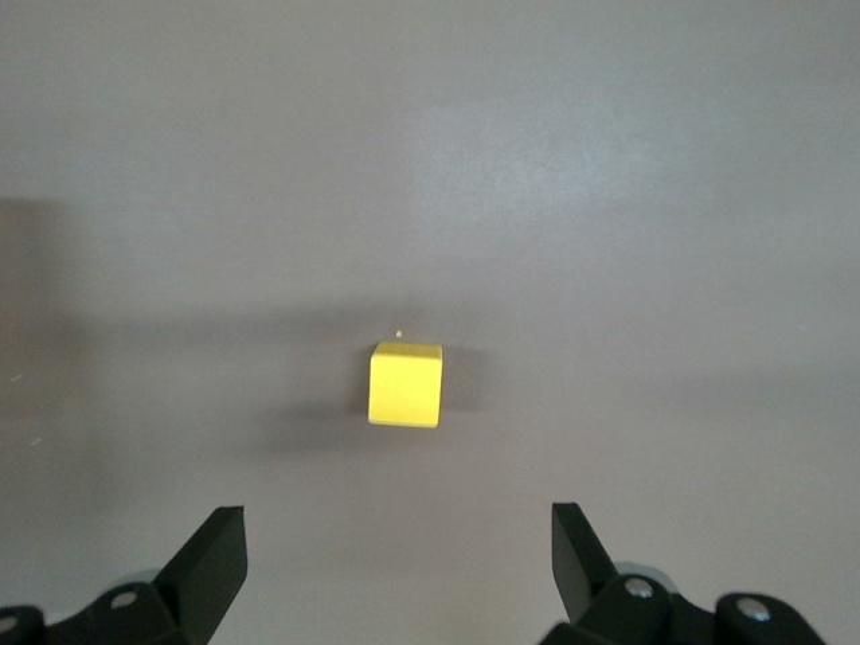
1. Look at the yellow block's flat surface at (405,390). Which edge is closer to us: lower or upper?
Upper.
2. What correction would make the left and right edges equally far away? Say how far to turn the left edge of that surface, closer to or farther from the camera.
Turn it 5° closer to the camera.
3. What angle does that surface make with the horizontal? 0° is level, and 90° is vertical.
1°.
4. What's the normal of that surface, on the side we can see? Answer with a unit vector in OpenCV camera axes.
(-0.04, 0.16, -0.99)
